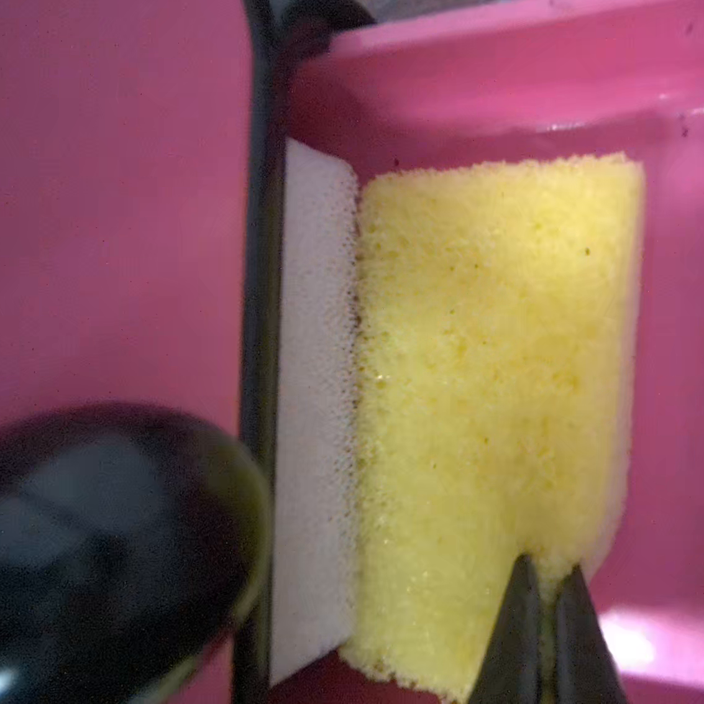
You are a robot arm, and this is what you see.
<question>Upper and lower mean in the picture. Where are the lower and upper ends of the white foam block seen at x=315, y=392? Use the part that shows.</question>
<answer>x=308, y=672 and x=322, y=146</answer>
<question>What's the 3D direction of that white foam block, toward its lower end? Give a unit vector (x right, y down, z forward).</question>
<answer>x=-0.02, y=1.00, z=0.02</answer>
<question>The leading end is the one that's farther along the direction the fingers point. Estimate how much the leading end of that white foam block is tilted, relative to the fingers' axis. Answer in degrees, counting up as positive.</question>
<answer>62</answer>
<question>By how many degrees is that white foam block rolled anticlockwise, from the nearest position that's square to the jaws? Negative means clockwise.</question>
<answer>0</answer>
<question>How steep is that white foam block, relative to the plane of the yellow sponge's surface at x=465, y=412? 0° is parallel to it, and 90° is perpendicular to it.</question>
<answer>2 degrees</answer>
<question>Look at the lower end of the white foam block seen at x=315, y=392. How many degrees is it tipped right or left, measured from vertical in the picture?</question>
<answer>Left by 1 degree</answer>
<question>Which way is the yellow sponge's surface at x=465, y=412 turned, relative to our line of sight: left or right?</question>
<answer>Left</answer>
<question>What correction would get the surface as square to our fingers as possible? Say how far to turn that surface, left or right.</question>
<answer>Turn it right by 9 degrees</answer>
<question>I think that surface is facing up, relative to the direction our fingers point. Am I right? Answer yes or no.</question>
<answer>Yes</answer>
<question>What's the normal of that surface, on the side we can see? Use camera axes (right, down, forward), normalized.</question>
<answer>x=-0.53, y=-0.03, z=-0.85</answer>
